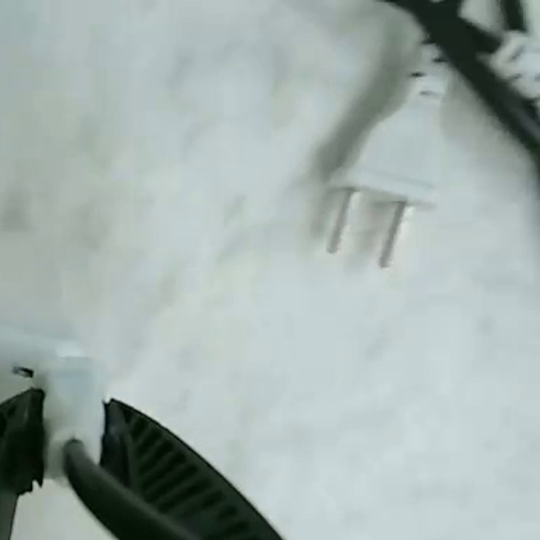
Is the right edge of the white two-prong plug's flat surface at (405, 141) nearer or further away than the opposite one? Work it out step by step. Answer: Normal (right, down, forward): (0.15, -0.12, -0.98)
Result: further away
